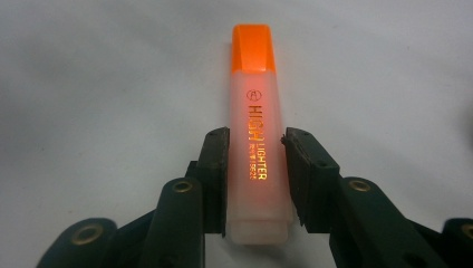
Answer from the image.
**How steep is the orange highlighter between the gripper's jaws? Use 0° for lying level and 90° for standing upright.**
1°.

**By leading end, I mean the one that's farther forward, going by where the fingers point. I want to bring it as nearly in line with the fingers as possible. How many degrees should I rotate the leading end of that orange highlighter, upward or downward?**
Turn it 41° downward.

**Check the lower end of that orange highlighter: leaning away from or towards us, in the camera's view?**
Towards us.

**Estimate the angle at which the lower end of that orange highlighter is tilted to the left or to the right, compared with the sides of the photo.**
2° to the right.

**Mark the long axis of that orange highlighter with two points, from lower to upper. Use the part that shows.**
(259, 244) and (252, 23)

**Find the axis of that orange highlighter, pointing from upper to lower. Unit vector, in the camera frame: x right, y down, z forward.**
[-0.02, 0.85, -0.52]

